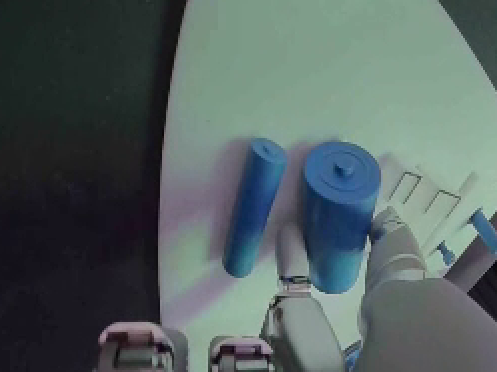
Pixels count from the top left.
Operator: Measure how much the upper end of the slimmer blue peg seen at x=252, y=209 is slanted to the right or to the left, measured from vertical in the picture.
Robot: 15 deg right
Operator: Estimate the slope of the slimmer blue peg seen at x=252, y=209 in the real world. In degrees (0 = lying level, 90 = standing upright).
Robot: 0 deg
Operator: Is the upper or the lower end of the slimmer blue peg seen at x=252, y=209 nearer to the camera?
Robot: upper
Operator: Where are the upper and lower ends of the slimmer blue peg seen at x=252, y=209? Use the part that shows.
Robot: x=271, y=141 and x=235, y=277
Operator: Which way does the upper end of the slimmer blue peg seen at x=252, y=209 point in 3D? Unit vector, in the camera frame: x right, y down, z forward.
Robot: [0.26, -0.82, -0.51]
